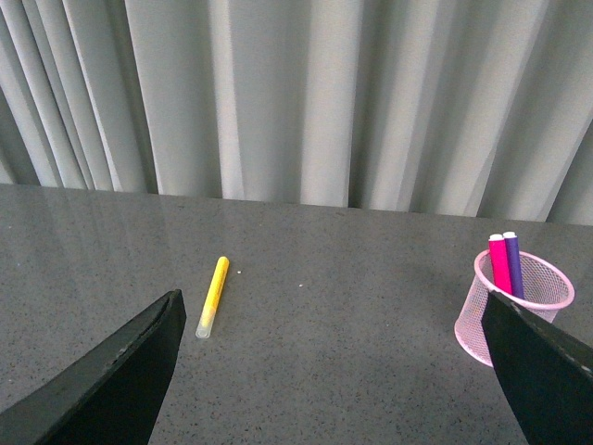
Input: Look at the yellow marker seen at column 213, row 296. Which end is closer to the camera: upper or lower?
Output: Lower.
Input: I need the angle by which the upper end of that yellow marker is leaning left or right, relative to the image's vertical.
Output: 16° right.
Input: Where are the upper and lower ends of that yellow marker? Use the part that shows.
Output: column 224, row 257 and column 201, row 338
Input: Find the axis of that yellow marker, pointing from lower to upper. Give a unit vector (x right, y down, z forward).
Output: (0.03, -0.56, 0.83)
